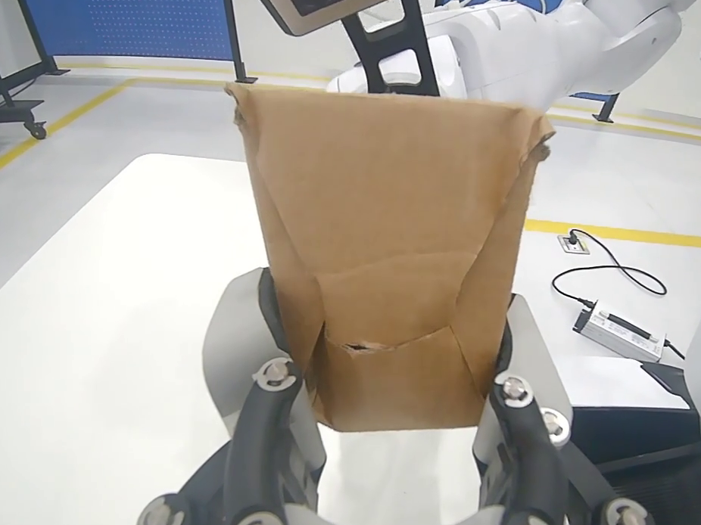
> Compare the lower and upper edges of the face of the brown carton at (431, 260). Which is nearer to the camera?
Upper
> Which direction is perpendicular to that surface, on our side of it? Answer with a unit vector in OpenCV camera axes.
[-0.11, 0.35, -0.93]
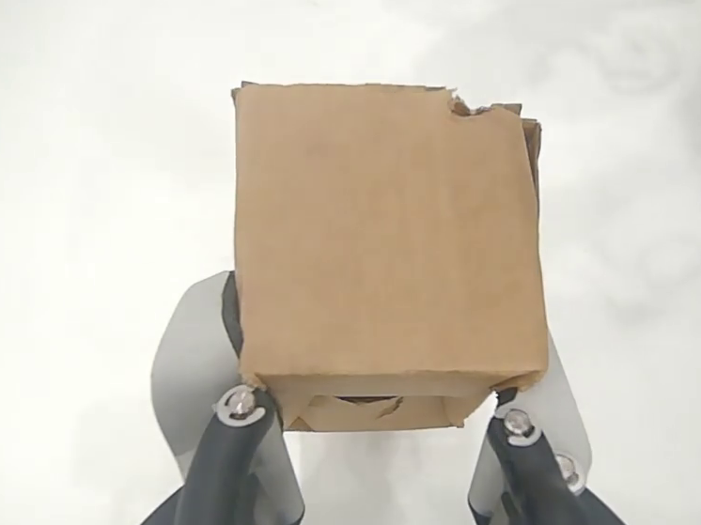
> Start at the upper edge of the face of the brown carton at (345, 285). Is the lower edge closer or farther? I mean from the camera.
Closer
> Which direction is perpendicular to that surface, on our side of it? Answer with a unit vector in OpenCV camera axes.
[0.00, -0.36, -0.93]
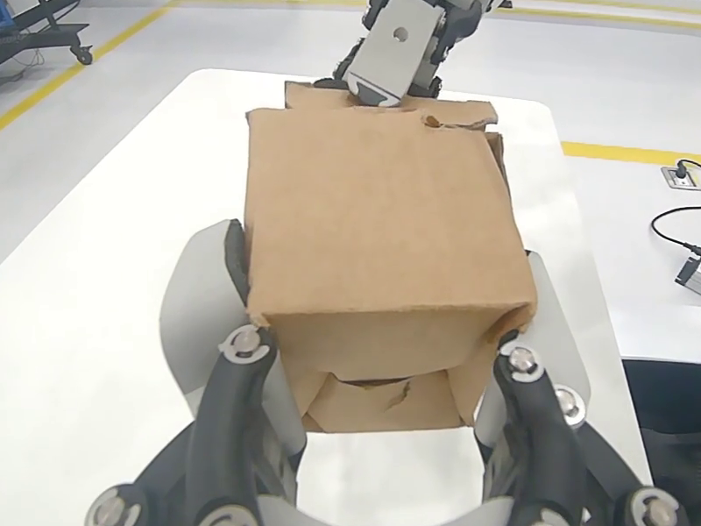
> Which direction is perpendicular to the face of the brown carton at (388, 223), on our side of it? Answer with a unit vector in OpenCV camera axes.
[-0.01, -0.55, -0.83]
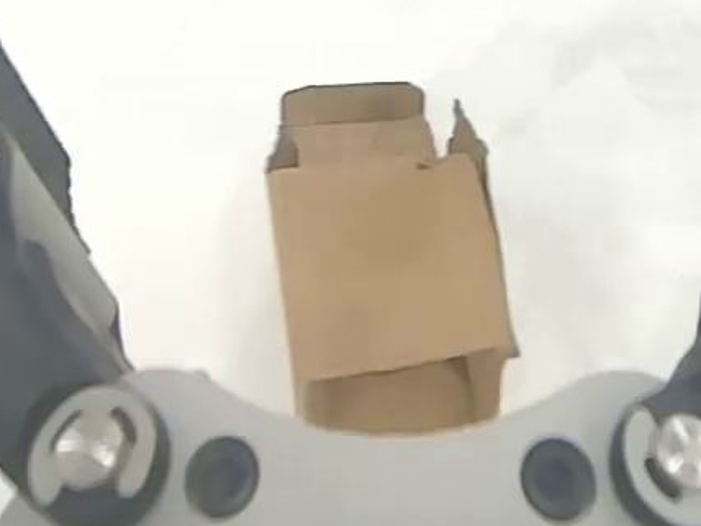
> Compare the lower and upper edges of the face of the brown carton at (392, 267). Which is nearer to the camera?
Lower
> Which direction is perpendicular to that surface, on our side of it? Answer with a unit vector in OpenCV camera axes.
[-0.02, -0.42, -0.91]
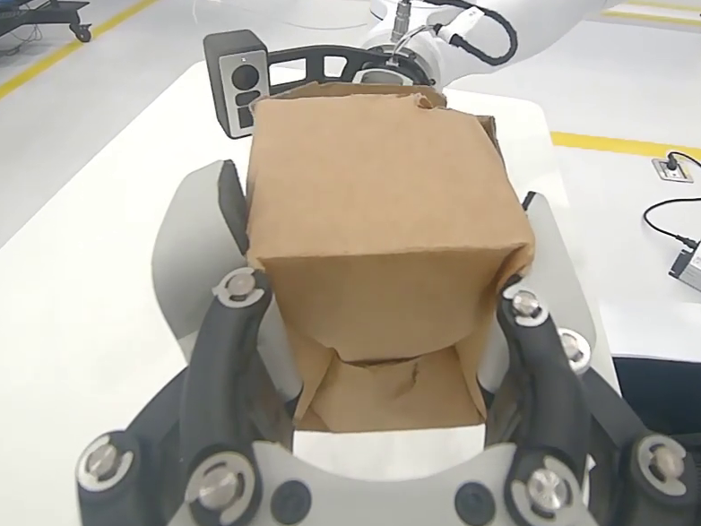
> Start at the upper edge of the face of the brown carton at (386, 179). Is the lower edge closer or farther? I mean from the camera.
Closer
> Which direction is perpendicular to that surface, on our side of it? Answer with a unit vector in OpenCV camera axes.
[-0.06, -0.52, -0.85]
